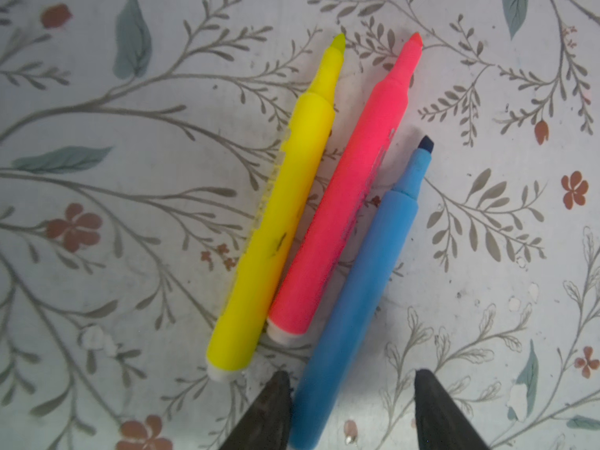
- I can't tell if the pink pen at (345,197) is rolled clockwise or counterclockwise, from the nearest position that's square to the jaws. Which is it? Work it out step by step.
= Ends: upper (418,33); lower (279,343)
Axis, lower to upper (right, down, forward): [0.43, -0.90, 0.03]
Fingers: [0.17, -0.42, 0.89]
Result: clockwise
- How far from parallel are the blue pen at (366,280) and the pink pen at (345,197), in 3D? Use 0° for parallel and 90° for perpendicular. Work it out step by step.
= Ends: upper (429,137); lower (292,447)
Axis, lower to upper (right, down, forward): [0.45, -0.89, 0.07]
Other ends: upper (418,33); lower (279,343)
Other axis, lower to upper: [0.43, -0.90, 0.03]
Result: 3°
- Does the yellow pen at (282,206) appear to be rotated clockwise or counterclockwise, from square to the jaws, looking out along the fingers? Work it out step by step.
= Ends: upper (341,33); lower (221,381)
Axis, lower to upper (right, down, forward): [0.33, -0.94, 0.03]
Fingers: [0.17, -0.42, 0.89]
Result: clockwise
